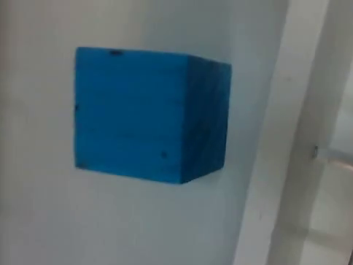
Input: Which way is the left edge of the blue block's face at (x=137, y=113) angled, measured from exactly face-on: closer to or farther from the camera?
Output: farther from the camera
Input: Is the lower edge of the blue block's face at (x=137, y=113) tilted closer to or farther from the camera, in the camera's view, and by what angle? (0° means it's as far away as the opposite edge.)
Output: 3 degrees farther from the camera
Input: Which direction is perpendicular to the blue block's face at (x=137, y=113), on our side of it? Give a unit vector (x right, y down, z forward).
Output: x=-0.43, y=0.08, z=-0.90
